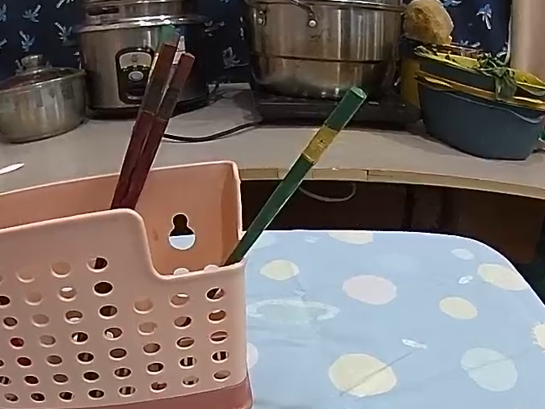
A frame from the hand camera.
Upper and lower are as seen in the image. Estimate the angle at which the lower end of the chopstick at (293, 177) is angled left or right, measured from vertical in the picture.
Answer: Left by 37°
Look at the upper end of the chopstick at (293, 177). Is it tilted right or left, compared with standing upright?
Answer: Right
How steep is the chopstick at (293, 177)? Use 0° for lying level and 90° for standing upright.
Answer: 57°
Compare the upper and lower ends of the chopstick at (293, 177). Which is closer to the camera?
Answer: Upper
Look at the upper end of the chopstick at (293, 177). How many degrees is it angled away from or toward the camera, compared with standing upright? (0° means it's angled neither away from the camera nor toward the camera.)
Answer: Toward by 13°
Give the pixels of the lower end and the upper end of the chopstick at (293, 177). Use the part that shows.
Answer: (227, 268) and (360, 89)
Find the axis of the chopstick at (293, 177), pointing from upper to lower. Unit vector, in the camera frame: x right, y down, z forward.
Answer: x=-0.50, y=0.69, z=0.52
